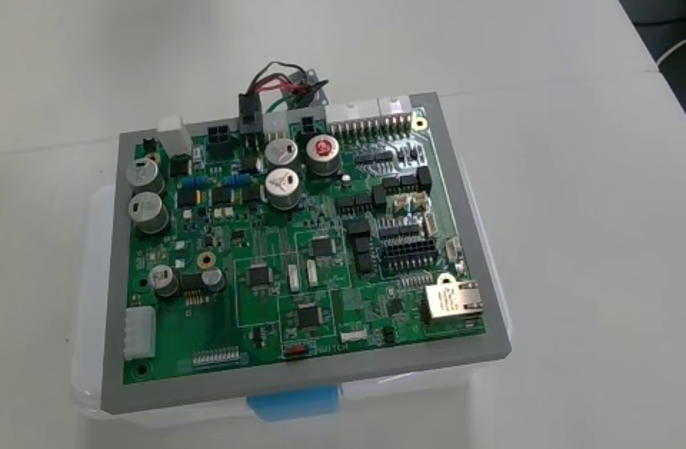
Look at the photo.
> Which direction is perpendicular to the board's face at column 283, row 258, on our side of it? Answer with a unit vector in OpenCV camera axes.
[-0.04, -0.47, -0.88]
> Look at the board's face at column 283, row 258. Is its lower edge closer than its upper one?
Yes
